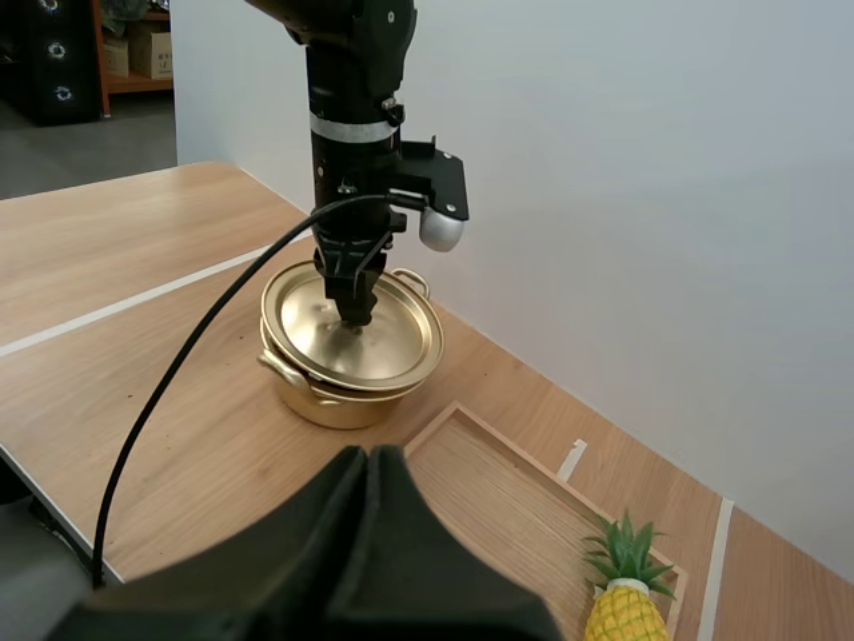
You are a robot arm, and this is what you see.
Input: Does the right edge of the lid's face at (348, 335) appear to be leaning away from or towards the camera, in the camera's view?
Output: Away
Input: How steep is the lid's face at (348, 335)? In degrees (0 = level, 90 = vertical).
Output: 12°
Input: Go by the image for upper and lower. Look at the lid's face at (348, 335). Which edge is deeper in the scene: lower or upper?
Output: Upper
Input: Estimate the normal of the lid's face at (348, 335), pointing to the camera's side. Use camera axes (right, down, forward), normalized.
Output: (0.47, -0.64, -0.61)
